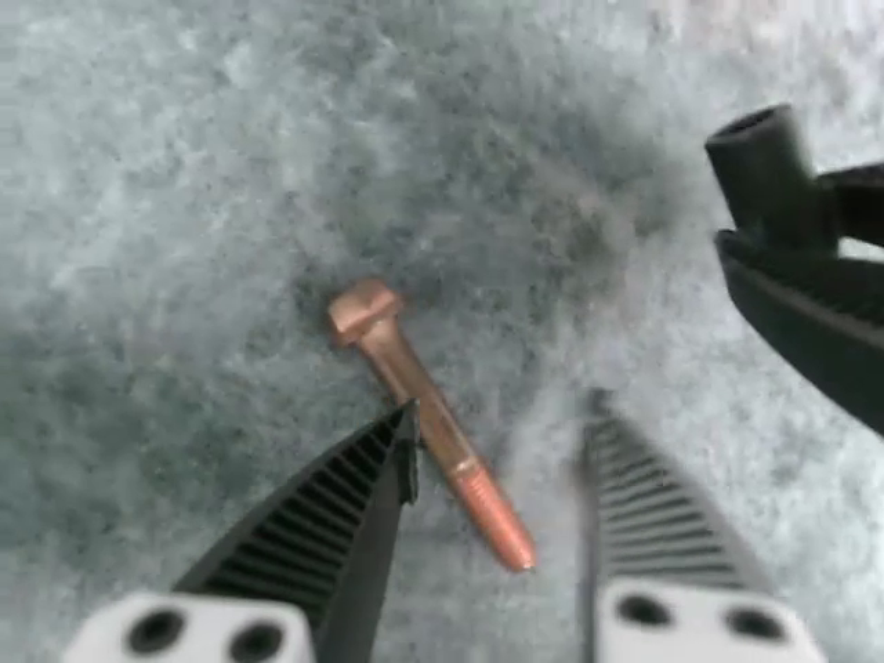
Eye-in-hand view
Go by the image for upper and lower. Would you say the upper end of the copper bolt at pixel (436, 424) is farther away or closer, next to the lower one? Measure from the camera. closer
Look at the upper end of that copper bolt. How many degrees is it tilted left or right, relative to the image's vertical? left by 33 deg
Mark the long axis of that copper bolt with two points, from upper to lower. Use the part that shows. (348, 288) and (529, 568)
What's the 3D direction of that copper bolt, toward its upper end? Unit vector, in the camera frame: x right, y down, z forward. (-0.54, -0.84, -0.08)
